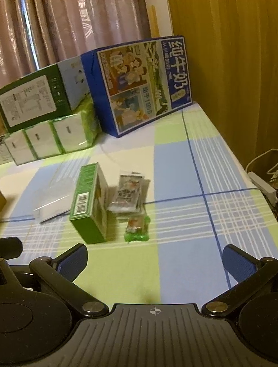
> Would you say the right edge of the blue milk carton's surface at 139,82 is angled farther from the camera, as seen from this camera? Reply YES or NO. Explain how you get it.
Normal (right, down, forward): x=0.58, y=0.39, z=-0.71
Result: YES
